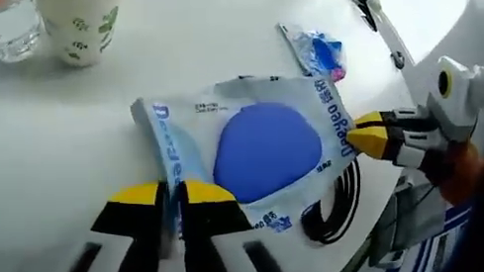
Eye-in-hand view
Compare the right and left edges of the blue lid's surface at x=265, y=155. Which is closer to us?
left
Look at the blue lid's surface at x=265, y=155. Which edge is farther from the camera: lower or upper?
upper
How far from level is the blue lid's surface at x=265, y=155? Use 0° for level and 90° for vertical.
7°
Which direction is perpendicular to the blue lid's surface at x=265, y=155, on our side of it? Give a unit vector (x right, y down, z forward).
[0.47, -0.23, -0.85]
